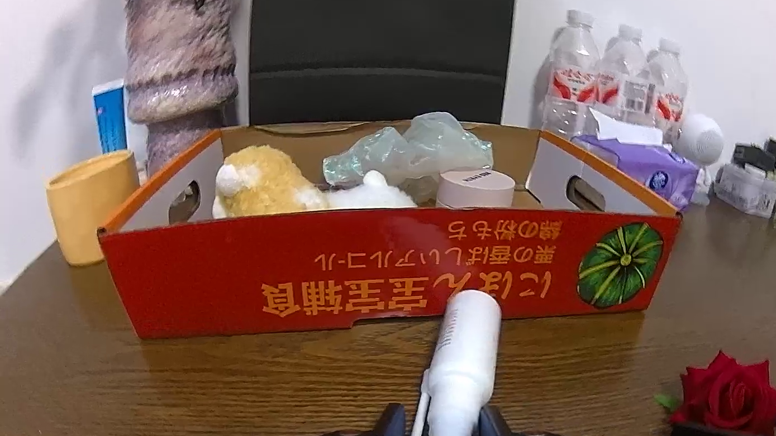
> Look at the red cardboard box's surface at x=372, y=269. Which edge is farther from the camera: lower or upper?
lower
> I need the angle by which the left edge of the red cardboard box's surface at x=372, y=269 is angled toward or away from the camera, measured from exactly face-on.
toward by 4 deg
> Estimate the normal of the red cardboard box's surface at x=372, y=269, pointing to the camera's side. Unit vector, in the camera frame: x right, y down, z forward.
(0.08, 0.44, -0.89)
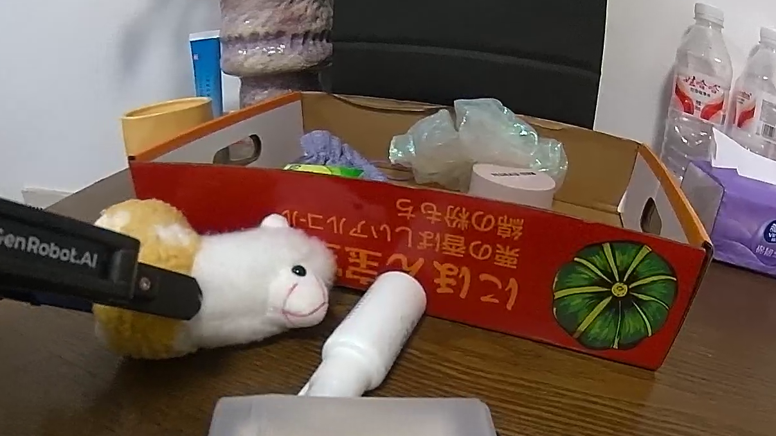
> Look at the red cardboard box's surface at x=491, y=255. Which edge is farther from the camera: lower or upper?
lower
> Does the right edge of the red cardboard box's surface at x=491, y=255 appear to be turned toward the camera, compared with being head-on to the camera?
yes
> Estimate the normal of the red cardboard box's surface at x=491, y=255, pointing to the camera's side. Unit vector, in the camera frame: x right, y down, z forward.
(-0.33, 0.41, -0.85)
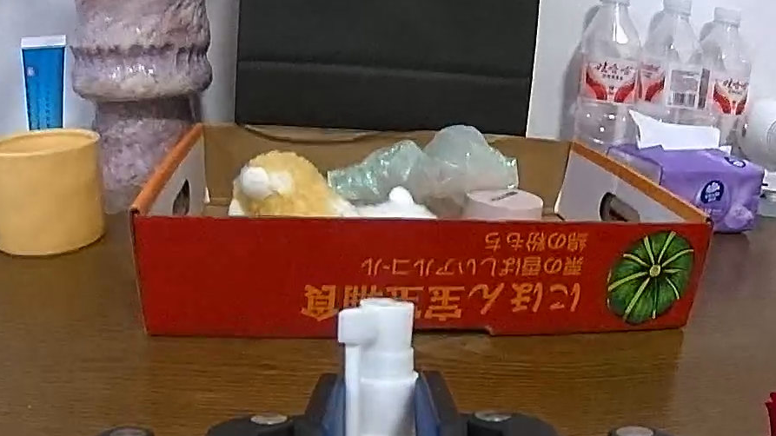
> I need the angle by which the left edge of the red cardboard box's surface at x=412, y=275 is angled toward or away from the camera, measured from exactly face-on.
toward by 10 deg
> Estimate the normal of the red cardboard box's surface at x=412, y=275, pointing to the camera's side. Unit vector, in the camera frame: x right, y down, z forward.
(0.13, 0.37, -0.92)
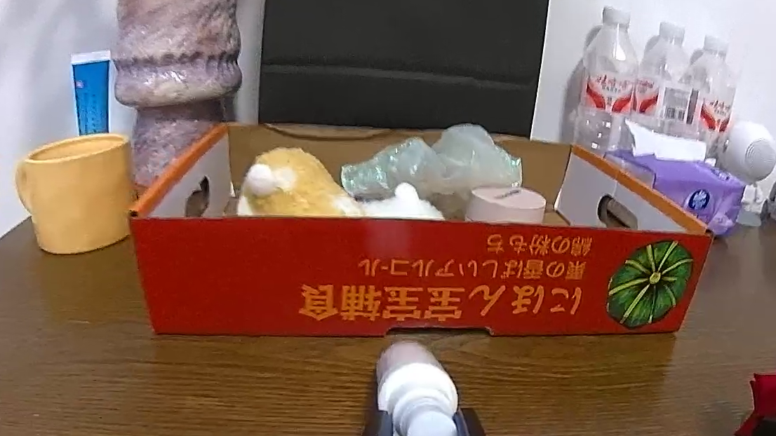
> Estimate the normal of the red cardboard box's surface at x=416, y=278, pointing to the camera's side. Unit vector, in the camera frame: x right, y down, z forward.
(0.08, 0.40, -0.91)
